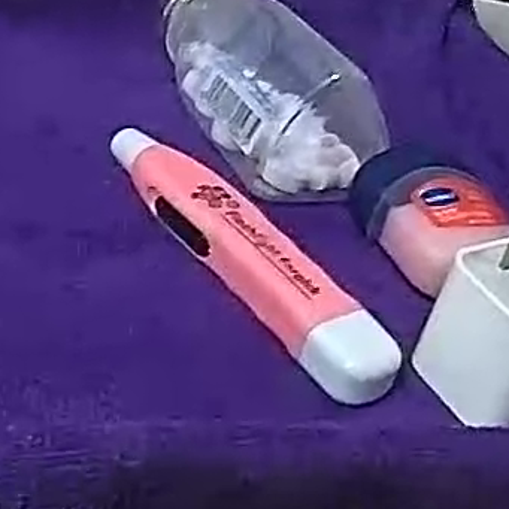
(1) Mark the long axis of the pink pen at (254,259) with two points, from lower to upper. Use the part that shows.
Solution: (381,396) and (119,131)
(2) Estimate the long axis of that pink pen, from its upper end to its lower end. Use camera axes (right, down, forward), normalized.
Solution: [0.59, 0.60, -0.54]
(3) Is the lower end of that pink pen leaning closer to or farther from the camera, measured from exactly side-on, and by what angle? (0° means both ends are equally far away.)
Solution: closer to the camera by 34°
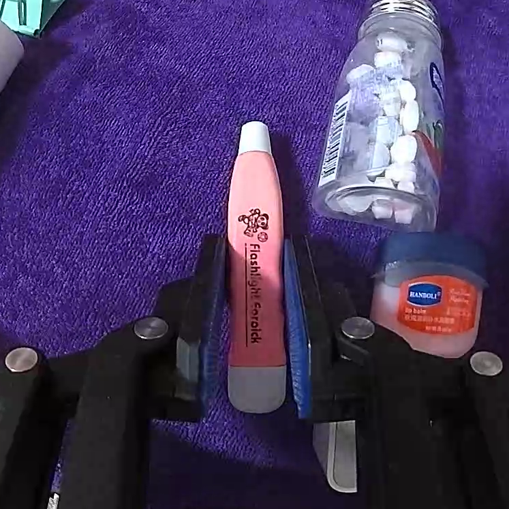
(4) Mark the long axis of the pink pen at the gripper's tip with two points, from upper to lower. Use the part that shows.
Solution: (255,121) and (258,412)
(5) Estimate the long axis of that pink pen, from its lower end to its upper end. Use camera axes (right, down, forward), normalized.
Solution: [-0.01, -0.98, 0.18]
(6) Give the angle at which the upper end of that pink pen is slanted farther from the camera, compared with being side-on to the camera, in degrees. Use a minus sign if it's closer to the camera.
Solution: 10
